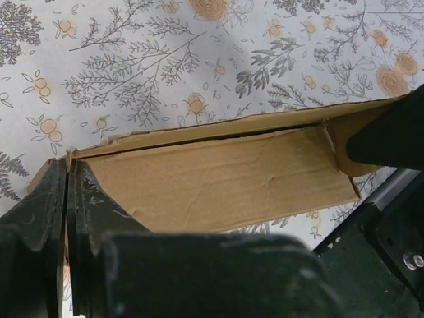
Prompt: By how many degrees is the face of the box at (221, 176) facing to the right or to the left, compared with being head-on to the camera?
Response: 37° right.

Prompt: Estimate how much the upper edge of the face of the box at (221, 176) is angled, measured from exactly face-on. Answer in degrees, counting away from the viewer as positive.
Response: 6

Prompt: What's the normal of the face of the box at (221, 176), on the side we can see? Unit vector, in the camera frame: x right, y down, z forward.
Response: x=0.59, y=-0.12, z=-0.80

